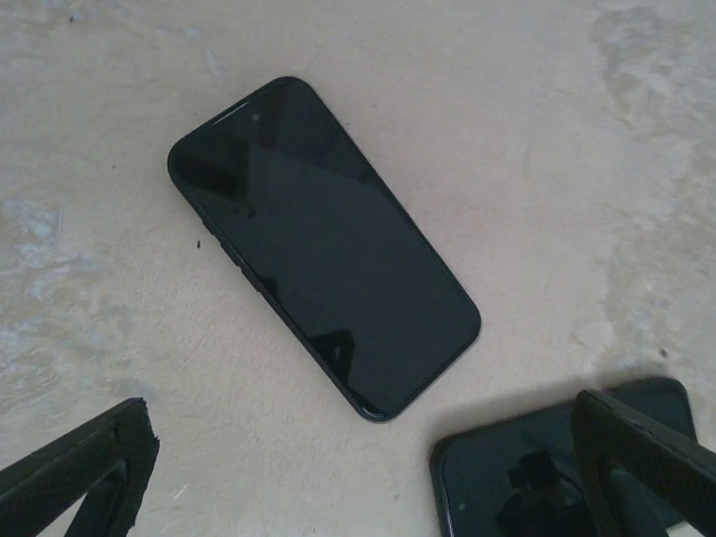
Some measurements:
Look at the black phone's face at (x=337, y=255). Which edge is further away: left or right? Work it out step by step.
Normal (right, down, forward): x=0.25, y=-0.08, z=-0.97
Result: Right
